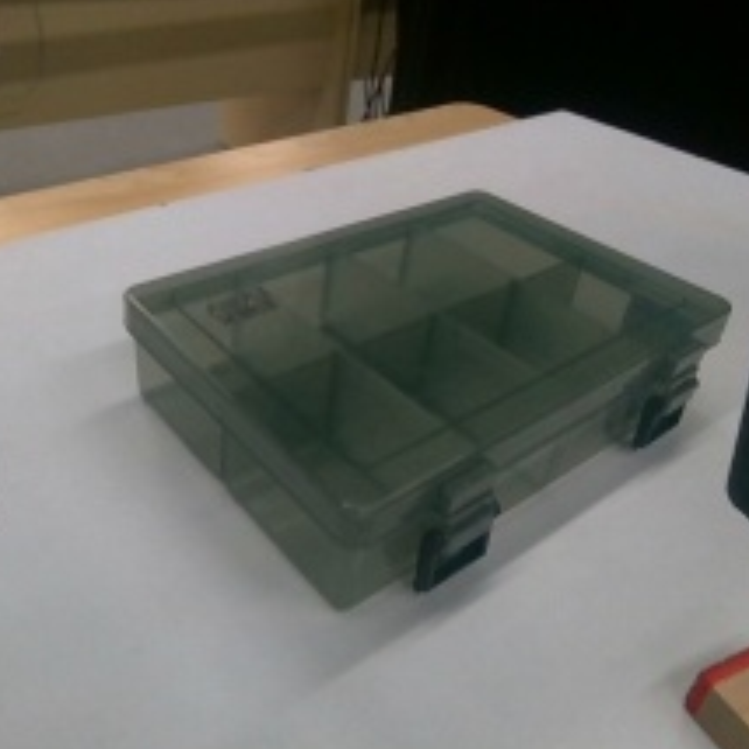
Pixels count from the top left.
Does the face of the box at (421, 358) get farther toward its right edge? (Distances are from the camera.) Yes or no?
yes
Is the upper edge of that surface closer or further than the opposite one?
further
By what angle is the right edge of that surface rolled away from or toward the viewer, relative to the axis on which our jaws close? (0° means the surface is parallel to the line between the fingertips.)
away from the viewer by 2 degrees
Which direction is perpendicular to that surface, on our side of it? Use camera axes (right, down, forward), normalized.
x=0.11, y=-0.82, z=-0.56
